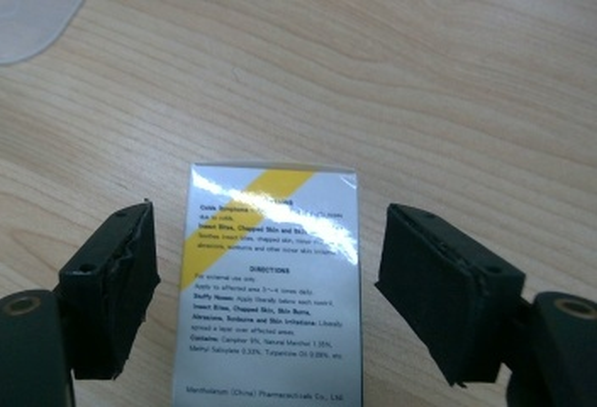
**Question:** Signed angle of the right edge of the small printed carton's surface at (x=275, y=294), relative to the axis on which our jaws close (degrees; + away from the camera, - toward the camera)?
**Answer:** -2

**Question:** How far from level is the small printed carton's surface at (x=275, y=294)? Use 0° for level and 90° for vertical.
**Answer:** 3 deg

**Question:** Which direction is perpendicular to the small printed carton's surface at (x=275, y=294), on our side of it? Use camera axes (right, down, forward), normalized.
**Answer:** x=0.14, y=-0.19, z=-0.97

